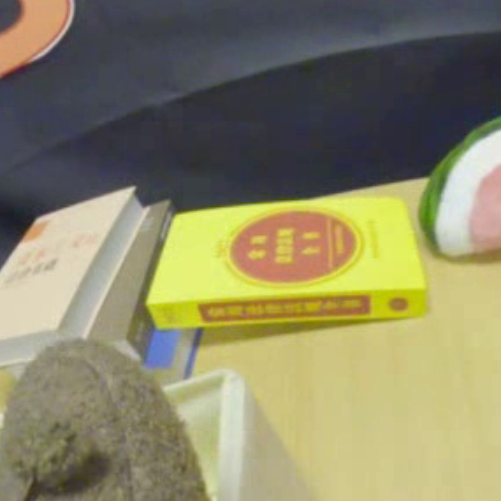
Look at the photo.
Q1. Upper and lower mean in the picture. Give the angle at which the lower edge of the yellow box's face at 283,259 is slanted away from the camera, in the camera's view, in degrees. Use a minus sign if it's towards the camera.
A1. -52

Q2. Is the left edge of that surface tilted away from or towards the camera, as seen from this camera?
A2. away

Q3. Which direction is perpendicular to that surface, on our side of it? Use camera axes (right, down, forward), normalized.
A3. [-0.17, -0.79, -0.59]

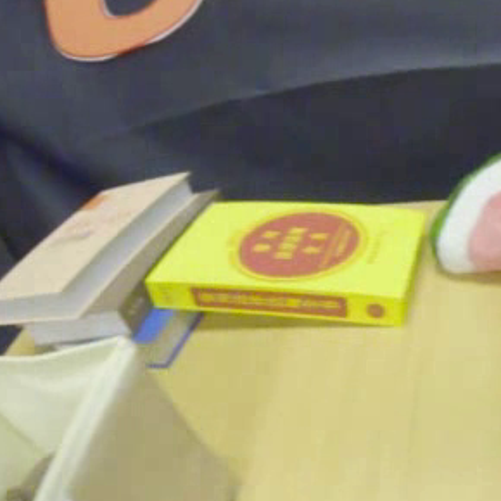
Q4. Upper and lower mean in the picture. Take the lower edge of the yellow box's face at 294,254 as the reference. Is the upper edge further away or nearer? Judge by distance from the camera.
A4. further away

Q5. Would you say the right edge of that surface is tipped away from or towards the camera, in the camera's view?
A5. towards

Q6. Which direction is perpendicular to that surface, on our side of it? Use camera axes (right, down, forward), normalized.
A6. [-0.17, -0.82, -0.55]

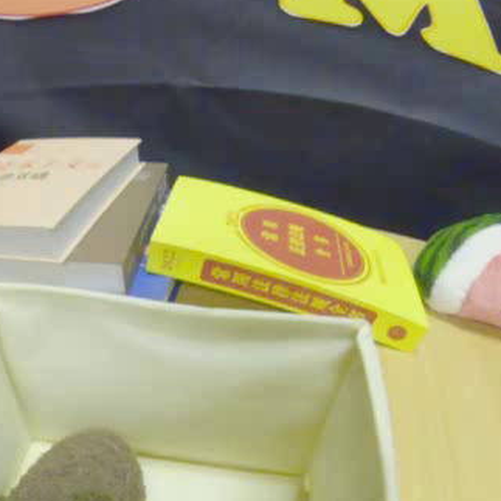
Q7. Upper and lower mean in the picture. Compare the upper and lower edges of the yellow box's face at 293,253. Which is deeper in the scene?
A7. the upper edge

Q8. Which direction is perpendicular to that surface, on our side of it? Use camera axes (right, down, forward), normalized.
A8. [0.28, -0.81, -0.52]

